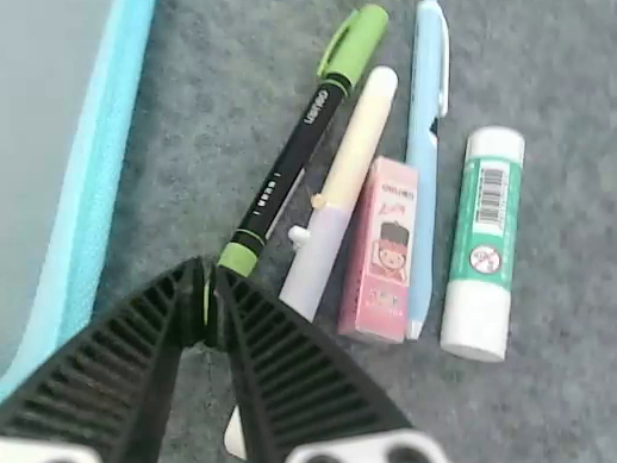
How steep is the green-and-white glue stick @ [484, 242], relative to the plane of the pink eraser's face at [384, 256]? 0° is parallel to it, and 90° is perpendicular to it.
2 deg.

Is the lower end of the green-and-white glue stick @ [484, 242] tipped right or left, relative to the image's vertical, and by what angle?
7 deg left.

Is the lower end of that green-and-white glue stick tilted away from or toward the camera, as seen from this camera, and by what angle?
22 deg toward.

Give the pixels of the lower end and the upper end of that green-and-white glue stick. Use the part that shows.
[471, 359] and [498, 126]

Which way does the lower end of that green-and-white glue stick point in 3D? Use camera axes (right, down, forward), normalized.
[-0.23, 0.92, -0.32]

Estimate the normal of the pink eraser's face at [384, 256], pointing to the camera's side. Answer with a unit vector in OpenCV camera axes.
[0.32, -0.27, -0.91]

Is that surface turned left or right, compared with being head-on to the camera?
Right.

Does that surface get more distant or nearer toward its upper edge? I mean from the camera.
More distant.

